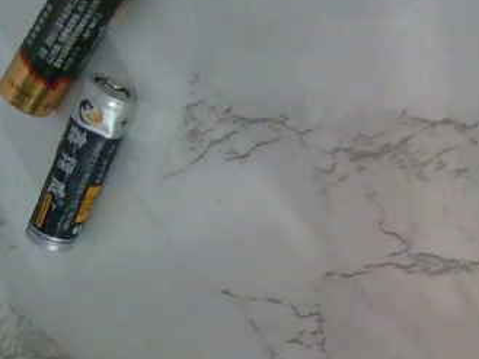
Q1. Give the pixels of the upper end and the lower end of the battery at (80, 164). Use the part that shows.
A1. (115, 80) and (45, 248)

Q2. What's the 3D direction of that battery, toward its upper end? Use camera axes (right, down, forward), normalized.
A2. x=0.46, y=-0.82, z=-0.35

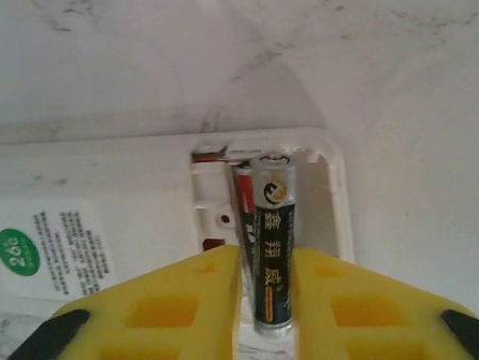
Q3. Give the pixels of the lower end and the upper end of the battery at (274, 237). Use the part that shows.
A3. (270, 330) and (278, 154)

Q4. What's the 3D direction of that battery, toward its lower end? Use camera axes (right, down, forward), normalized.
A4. x=-0.01, y=0.92, z=0.39

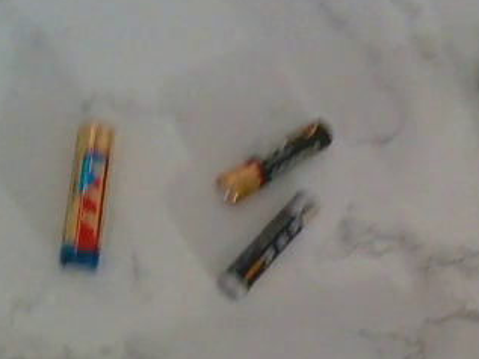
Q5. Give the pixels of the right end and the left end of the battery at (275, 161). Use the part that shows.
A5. (330, 128) and (221, 194)

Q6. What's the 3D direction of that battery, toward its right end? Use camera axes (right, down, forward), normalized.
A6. x=0.78, y=-0.48, z=0.40

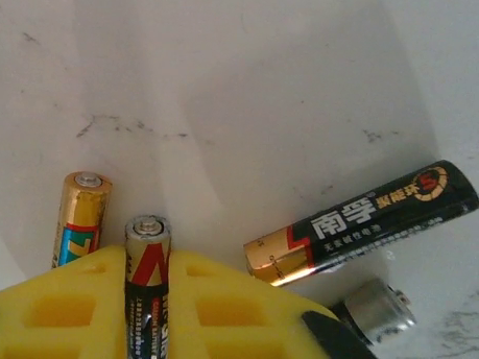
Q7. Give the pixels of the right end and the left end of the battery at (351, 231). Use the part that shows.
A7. (470, 183) and (249, 272)

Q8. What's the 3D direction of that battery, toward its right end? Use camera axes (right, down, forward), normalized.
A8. x=0.90, y=-0.43, z=-0.09

